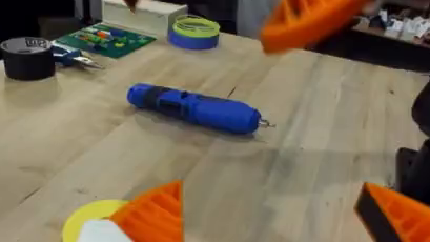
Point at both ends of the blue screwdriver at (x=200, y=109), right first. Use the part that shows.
(x=272, y=126) and (x=128, y=92)

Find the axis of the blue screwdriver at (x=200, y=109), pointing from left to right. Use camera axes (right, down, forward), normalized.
[0.94, 0.23, -0.24]

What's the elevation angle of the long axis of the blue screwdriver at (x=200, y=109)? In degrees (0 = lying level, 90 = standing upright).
2°.

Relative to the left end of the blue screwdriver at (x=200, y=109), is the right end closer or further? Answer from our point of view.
Closer.

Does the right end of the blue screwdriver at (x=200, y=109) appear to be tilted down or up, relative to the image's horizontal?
Down.

